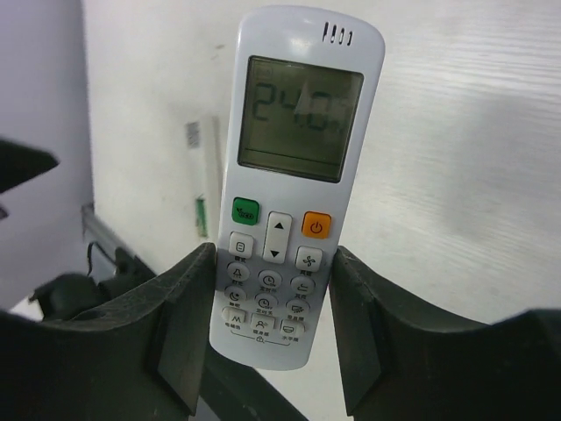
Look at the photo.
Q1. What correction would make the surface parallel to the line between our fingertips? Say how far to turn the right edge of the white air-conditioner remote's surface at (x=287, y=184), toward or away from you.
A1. turn it away from me by 6°

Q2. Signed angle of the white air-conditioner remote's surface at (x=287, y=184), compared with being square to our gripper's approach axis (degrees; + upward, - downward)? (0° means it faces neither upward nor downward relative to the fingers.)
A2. 28

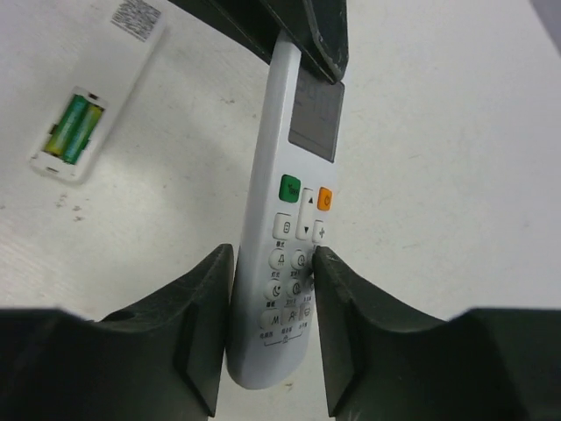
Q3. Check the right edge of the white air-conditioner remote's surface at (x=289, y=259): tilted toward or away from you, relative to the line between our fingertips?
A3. away from me

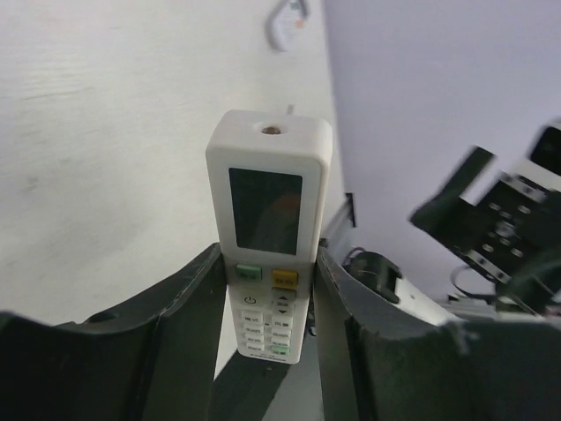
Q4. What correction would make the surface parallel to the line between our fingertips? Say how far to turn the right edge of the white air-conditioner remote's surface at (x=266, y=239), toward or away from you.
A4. turn it away from me by 6°

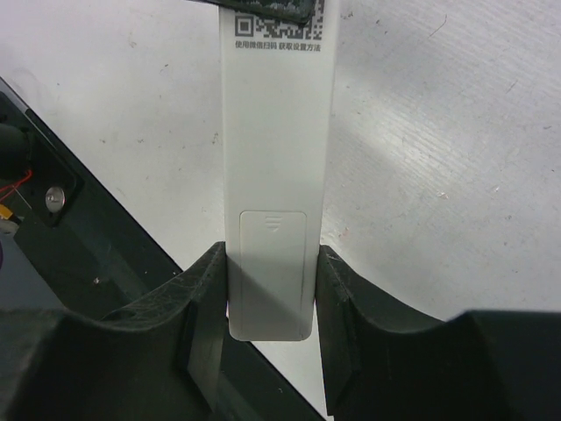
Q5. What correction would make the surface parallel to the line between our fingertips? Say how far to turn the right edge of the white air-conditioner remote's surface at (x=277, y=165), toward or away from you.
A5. turn it toward me by 3°

